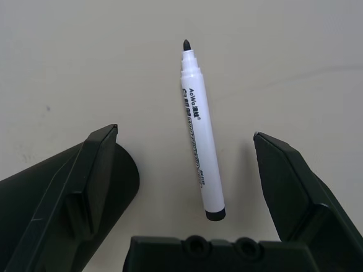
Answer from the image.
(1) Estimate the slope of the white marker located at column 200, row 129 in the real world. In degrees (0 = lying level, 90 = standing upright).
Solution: 0°
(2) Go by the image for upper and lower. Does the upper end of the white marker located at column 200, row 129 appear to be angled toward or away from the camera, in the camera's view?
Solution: toward
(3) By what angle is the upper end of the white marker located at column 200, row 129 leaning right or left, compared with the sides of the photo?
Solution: left by 10°
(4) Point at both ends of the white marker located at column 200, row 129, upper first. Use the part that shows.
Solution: column 184, row 40 and column 216, row 221
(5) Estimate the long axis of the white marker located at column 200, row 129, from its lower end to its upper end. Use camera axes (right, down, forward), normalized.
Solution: [-0.18, -0.94, -0.28]
